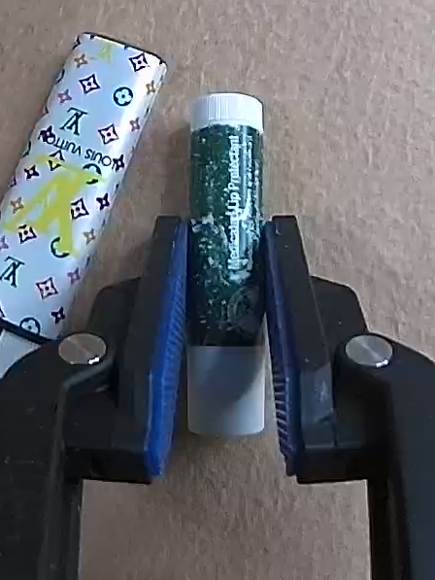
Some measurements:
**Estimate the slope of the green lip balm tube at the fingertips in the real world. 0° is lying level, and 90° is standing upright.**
3 deg

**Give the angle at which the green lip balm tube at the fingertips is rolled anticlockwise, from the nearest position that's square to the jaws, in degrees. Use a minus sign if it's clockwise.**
0

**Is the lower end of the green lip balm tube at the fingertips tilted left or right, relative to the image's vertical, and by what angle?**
0 deg

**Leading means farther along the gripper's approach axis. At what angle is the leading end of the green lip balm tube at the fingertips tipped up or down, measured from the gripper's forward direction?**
up by 56 deg

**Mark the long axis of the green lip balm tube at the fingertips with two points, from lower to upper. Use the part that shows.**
[224, 435] and [226, 93]

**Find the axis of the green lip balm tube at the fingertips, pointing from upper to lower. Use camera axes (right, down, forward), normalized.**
(-0.01, 1.00, 0.01)

